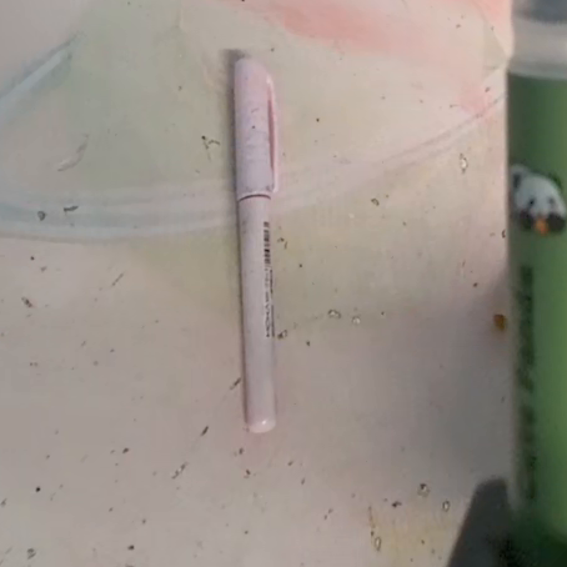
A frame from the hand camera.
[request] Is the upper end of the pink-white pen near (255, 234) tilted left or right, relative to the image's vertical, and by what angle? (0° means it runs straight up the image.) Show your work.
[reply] Ends: upper (253, 50); lower (258, 434)
Result: 1° left
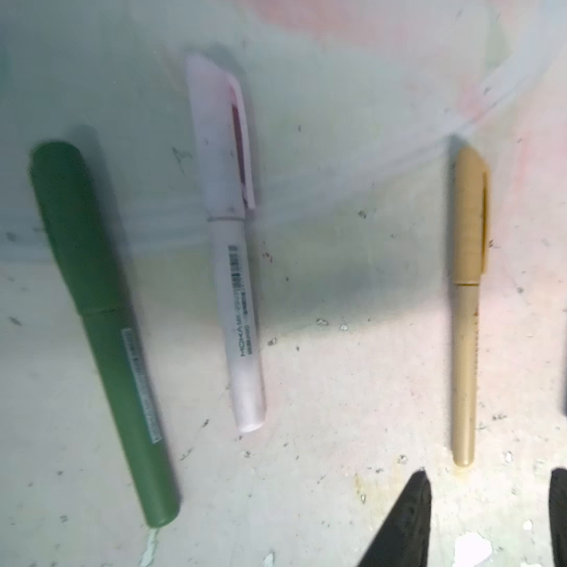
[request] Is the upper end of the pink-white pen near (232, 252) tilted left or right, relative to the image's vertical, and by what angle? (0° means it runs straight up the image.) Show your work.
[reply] Ends: upper (212, 53); lower (249, 431)
Result: 6° left
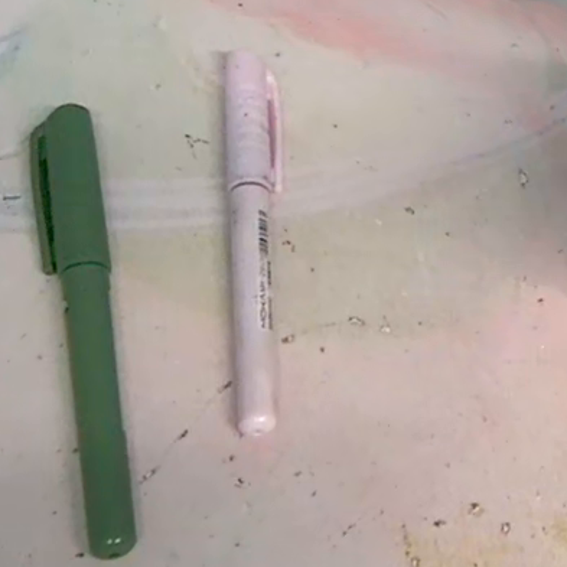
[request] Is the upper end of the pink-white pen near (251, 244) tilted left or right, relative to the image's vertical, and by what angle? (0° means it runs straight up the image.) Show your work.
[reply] Ends: upper (250, 53); lower (253, 436)
Result: 0°
